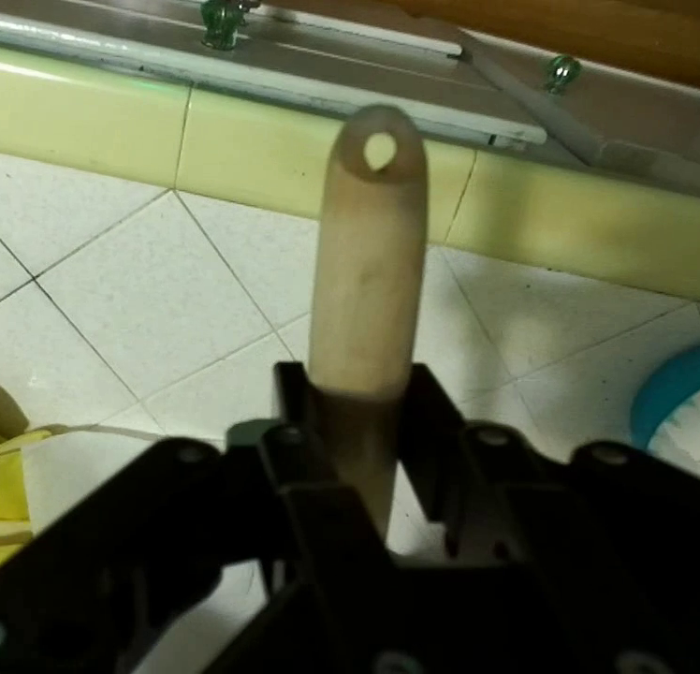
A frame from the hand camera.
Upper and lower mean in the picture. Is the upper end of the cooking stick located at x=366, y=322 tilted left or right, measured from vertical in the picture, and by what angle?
3° right
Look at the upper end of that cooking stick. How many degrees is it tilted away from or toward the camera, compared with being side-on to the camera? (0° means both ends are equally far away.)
11° toward
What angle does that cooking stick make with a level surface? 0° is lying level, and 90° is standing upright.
21°
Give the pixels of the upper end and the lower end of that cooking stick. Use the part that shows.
x=377, y=106 and x=356, y=534
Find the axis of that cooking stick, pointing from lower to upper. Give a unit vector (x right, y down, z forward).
(0.04, -0.98, -0.20)
